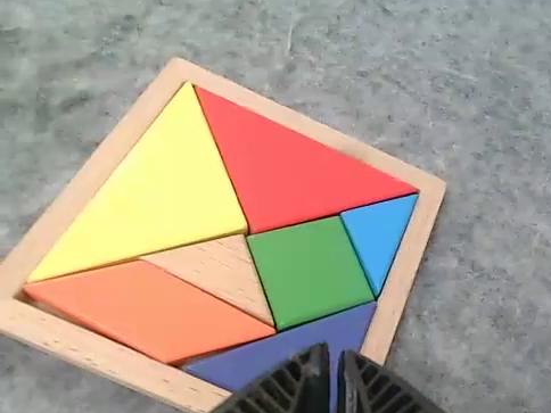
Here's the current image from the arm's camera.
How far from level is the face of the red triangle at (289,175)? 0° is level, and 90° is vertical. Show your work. Normal (right, down, forward): [0.07, -0.50, -0.86]
Up: [0.08, -0.51, -0.86]
Result: 1 degree.
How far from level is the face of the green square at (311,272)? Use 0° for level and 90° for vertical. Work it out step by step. Normal (right, down, forward): [0.07, -0.51, -0.86]
Up: [0.08, -0.51, -0.86]
Result: 1 degree.
